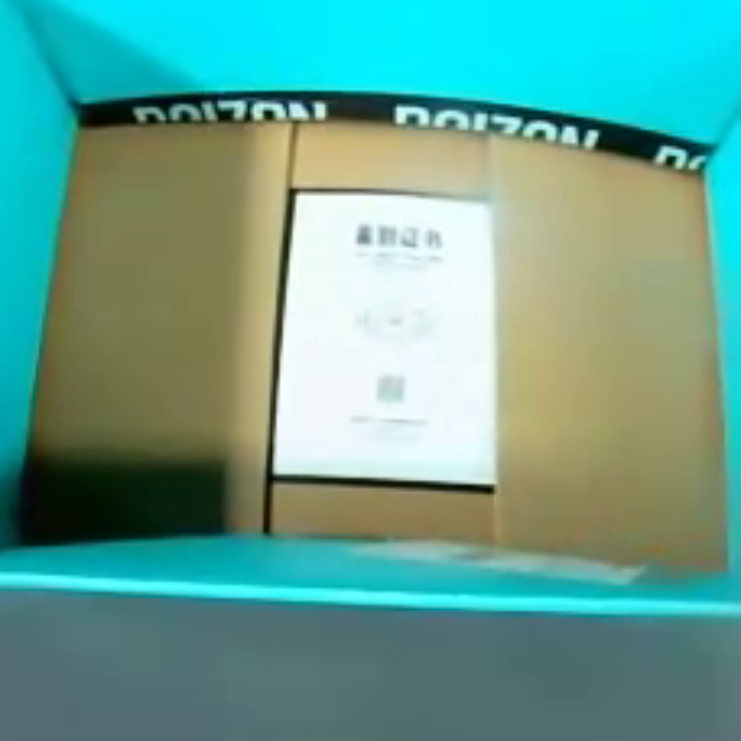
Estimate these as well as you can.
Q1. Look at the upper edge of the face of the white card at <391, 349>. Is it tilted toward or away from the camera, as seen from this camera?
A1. Away from the camera

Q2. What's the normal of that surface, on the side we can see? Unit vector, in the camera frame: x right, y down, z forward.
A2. x=-0.02, y=-0.26, z=-0.97

